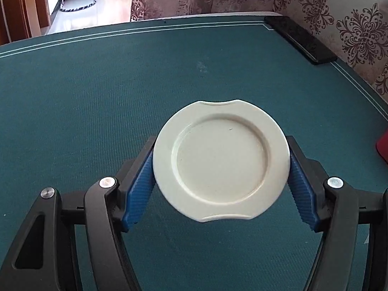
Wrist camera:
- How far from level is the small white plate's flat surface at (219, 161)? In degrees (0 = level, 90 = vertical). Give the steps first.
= Normal (right, down, forward): [-0.05, -0.37, -0.93]
Up: [0.09, -0.53, -0.85]
Result: 13 deg
